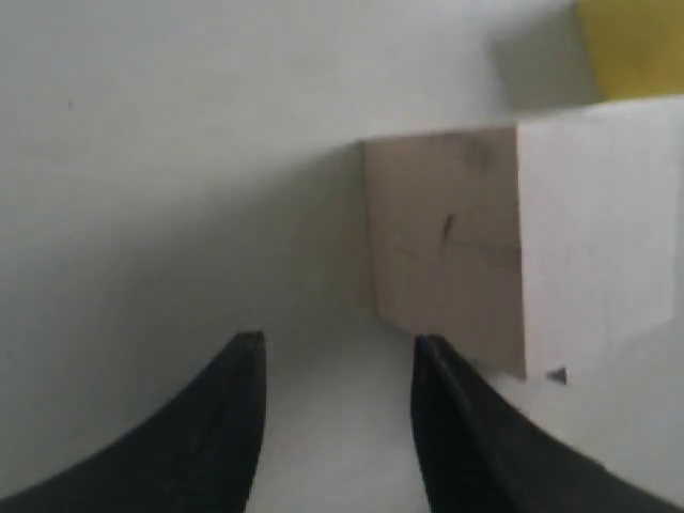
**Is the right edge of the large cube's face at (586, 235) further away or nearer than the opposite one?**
Further away.

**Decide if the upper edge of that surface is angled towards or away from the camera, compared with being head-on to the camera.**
Towards.

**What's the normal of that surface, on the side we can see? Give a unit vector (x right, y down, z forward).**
x=0.54, y=0.12, z=-0.83

